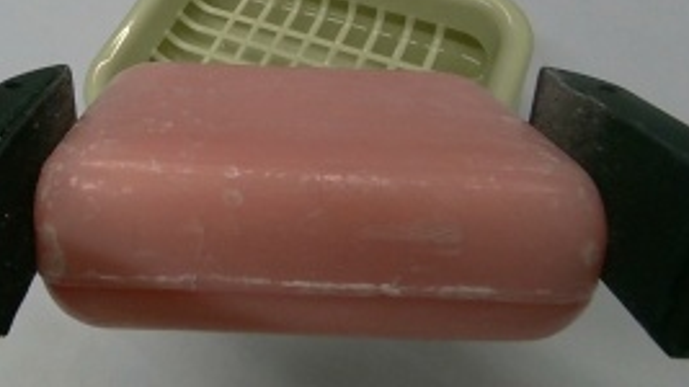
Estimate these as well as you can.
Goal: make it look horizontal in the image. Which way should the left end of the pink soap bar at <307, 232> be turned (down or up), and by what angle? turn it down by 1°
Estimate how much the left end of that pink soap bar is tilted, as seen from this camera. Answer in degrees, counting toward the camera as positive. 8
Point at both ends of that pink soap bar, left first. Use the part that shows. <33, 229> and <605, 234>
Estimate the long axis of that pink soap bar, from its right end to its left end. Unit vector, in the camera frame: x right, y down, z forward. (-0.99, 0.01, -0.17)
